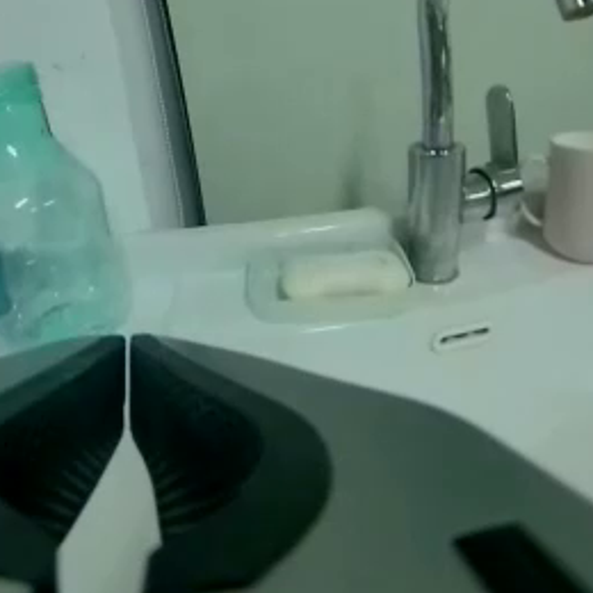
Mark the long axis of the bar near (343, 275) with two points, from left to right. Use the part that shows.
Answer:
(279, 282) and (410, 266)
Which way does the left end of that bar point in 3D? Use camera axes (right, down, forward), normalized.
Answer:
(-0.99, 0.09, -0.11)
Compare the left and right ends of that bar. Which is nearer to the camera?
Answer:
the left end
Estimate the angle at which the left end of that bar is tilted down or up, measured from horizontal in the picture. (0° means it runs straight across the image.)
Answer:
down by 7 deg
